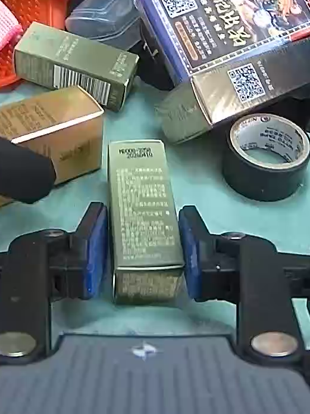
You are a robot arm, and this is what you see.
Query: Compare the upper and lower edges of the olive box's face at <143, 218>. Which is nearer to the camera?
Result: Lower
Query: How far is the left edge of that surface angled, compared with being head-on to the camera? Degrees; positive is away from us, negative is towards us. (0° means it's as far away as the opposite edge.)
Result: 0
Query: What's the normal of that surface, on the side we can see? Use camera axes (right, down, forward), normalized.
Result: [0.02, -0.63, -0.78]
